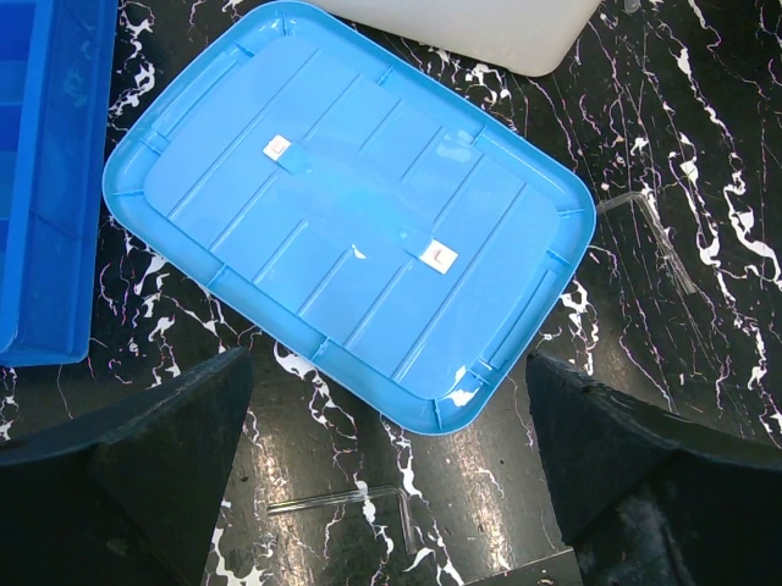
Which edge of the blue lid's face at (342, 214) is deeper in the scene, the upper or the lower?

upper

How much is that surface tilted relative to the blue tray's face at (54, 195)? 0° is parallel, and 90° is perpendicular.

89°

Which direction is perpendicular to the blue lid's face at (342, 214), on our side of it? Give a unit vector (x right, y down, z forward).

[0.06, -0.24, -0.97]

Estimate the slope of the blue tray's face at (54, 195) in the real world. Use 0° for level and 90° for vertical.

90°

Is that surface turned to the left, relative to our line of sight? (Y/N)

N

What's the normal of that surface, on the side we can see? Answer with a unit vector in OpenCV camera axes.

[0.99, -0.05, 0.10]

